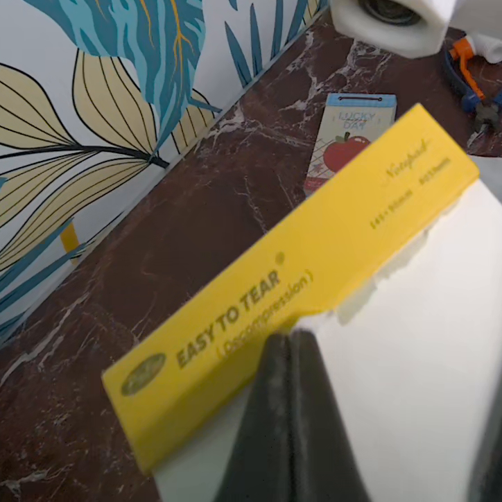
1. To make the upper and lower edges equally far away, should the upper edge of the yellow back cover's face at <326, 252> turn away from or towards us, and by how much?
turn it 3 deg towards us
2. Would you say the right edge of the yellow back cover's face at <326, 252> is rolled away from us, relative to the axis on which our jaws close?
no
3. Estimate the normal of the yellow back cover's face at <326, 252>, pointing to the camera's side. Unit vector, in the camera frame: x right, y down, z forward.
x=-0.22, y=-0.07, z=-0.97
